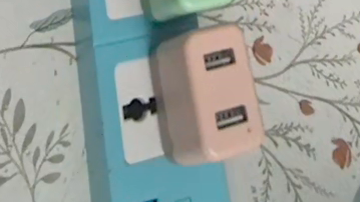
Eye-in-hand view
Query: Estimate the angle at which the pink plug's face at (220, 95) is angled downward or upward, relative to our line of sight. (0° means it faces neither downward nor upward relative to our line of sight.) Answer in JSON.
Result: {"direction": "up", "degrees": 2}
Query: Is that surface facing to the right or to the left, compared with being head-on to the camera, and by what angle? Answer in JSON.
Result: {"direction": "right", "degrees": 21}
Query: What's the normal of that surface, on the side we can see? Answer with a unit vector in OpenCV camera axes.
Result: x=0.32, y=-0.03, z=-0.95
